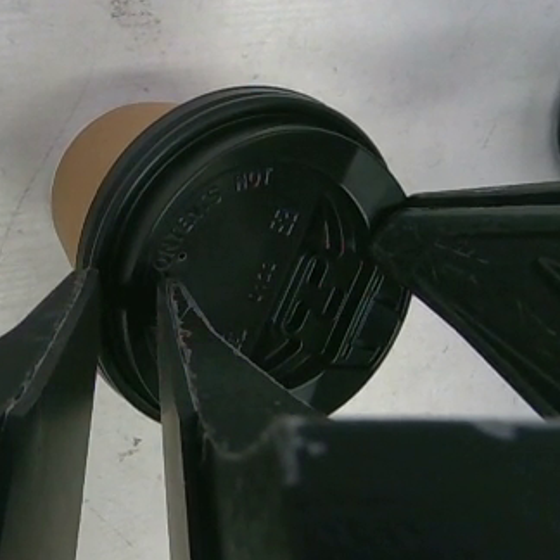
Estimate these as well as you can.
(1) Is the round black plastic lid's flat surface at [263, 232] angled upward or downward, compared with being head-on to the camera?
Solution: downward
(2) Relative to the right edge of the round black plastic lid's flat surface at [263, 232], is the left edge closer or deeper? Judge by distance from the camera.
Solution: closer
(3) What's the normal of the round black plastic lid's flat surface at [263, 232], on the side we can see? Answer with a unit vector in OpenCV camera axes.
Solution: x=0.49, y=0.39, z=-0.78
